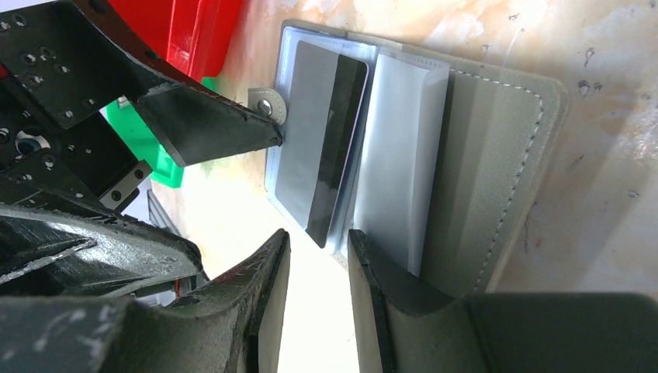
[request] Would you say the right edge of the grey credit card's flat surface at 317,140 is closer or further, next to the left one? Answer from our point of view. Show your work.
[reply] Normal (right, down, forward): (-0.79, 0.11, -0.60)
Result: Closer.
